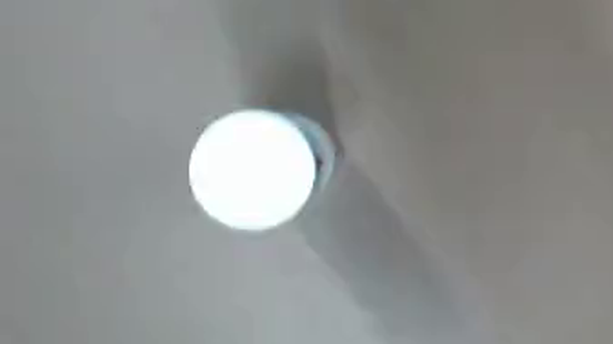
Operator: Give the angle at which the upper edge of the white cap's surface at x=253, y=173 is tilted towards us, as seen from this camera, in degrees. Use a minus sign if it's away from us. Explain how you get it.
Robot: Normal (right, down, forward): x=-0.10, y=0.08, z=-0.99
Result: 5
